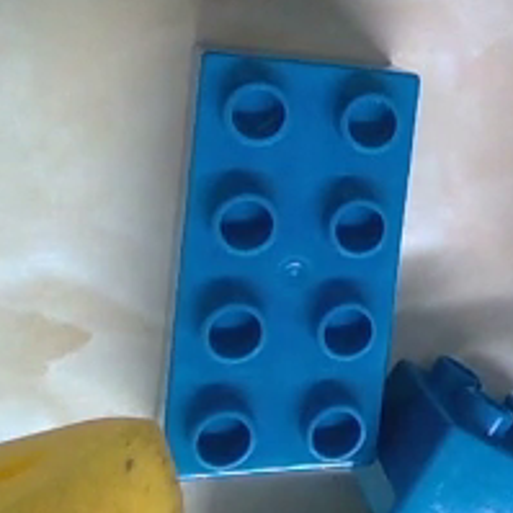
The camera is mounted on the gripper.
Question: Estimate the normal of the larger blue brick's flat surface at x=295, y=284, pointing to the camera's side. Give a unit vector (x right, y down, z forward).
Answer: (0.12, 0.22, -0.97)

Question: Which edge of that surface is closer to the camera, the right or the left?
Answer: The left edge

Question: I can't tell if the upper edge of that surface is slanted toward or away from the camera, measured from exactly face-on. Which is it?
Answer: Toward the camera

